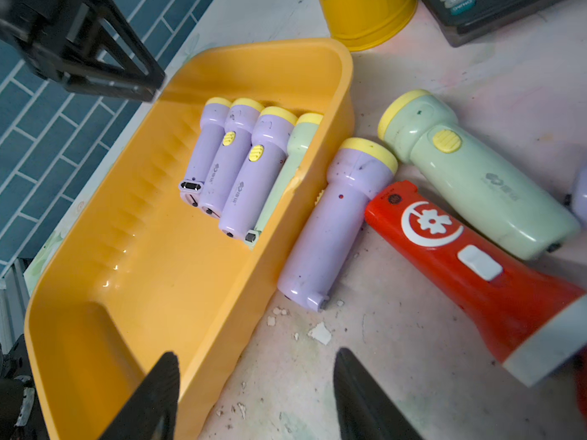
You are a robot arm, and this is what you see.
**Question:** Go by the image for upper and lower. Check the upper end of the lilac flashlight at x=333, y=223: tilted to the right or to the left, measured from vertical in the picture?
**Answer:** right

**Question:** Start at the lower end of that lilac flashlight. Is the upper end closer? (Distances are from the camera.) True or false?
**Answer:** false

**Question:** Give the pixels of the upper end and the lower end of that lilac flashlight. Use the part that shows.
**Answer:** x=372, y=141 and x=296, y=302

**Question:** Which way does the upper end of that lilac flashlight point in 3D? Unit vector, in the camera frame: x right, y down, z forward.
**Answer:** [0.46, -0.88, 0.10]

